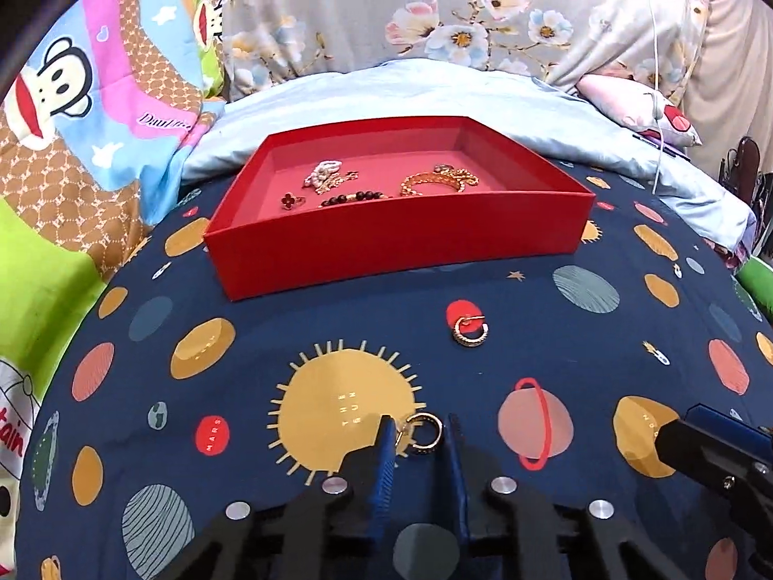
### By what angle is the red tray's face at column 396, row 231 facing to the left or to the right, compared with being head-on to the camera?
13° right

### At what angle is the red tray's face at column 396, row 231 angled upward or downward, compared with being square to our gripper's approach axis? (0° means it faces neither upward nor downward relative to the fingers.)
37° down

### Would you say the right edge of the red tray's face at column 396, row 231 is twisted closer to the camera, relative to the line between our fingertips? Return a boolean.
false

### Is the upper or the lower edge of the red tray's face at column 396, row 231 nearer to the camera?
upper

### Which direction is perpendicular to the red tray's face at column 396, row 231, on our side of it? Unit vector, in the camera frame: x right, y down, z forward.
(0.18, 0.67, -0.72)

